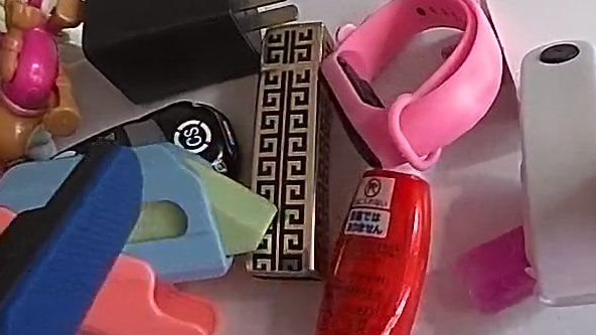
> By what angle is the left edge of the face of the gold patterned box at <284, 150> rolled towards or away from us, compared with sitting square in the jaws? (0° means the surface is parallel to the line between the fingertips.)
away from us by 9°
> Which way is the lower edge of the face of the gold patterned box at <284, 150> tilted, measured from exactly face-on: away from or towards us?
towards us
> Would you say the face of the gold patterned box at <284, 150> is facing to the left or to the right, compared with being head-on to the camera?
to the left
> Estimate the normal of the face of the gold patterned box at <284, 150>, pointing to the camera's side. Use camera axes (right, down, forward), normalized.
x=-0.27, y=-0.27, z=-0.93
